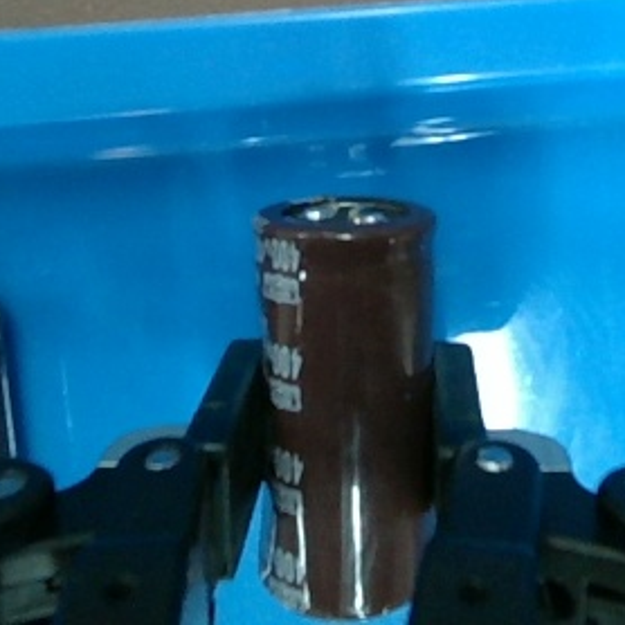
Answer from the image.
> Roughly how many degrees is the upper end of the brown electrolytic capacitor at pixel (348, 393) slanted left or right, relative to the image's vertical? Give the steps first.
Ends: upper (345, 196); lower (352, 620)
Result: 1 degree left.
